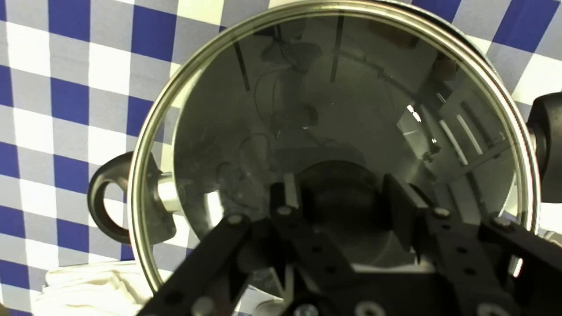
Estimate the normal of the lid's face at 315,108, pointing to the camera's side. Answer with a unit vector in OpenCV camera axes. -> x=-0.03, y=0.07, z=-1.00
